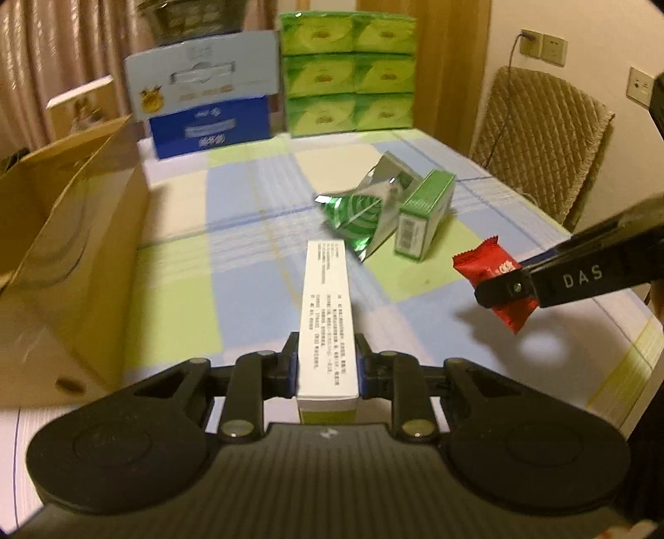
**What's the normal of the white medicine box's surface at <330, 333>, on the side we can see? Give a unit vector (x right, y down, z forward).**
x=-0.03, y=-0.83, z=-0.56

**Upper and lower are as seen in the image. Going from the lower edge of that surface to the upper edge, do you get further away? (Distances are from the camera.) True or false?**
True

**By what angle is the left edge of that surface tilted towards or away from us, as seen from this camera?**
Away by 2 degrees

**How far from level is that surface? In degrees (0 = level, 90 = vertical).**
10 degrees

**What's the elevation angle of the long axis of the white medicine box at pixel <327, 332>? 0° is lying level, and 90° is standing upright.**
9 degrees

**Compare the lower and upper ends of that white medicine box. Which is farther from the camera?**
Upper

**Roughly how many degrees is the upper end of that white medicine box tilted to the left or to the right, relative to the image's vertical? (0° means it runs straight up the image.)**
Right by 1 degree

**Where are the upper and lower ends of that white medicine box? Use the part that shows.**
<329, 239> and <325, 423>

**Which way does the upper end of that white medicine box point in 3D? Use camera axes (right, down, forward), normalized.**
x=0.00, y=-0.56, z=0.83

